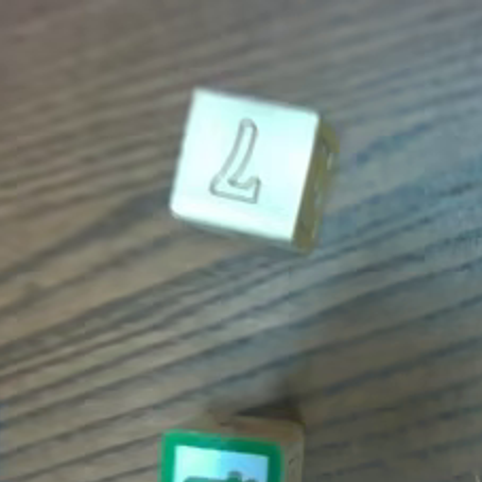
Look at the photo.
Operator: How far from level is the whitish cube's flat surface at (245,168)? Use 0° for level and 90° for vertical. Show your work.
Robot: Normal (right, down, forward): x=-0.26, y=-0.07, z=-0.96
Up: x=-0.25, y=-0.11, z=-0.96
Result: 2 degrees
